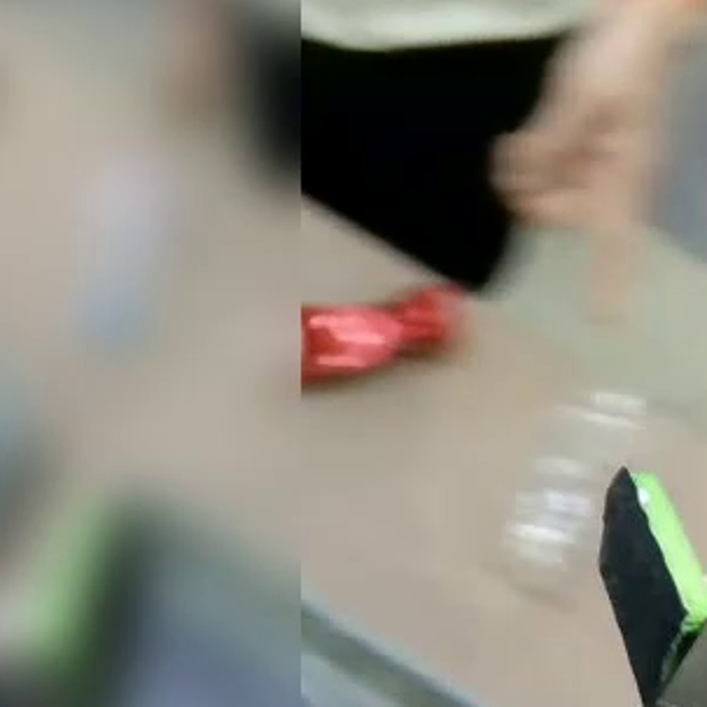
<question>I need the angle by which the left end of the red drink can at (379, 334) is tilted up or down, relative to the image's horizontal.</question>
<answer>Down by 14°.</answer>
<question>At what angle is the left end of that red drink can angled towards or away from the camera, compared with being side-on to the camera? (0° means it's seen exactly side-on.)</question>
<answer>Towards by 9°.</answer>
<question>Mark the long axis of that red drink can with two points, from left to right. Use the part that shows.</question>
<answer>(293, 356) and (465, 312)</answer>
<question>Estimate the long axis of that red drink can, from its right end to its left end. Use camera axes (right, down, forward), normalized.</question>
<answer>x=-0.96, y=0.24, z=-0.12</answer>
